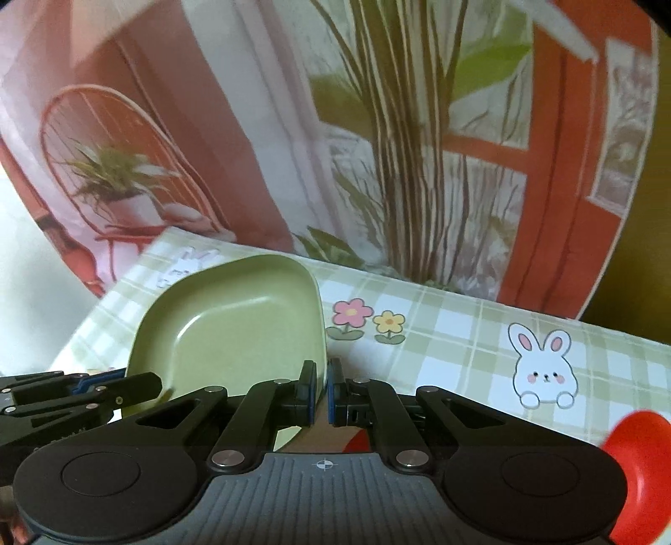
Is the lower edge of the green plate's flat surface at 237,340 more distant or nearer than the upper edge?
Nearer.
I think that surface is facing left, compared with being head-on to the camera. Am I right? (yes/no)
Yes.
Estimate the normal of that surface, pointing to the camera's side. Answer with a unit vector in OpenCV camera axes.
(-0.24, -0.58, -0.78)
